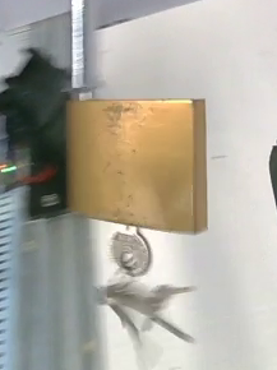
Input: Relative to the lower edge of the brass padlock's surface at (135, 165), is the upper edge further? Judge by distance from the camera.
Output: No.
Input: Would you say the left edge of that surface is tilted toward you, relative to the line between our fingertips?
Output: No.
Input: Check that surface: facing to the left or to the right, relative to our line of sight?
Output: Left.
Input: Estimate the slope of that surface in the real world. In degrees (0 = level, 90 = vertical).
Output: 46°.
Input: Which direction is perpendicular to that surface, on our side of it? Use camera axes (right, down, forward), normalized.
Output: (-0.34, 0.21, -0.92)
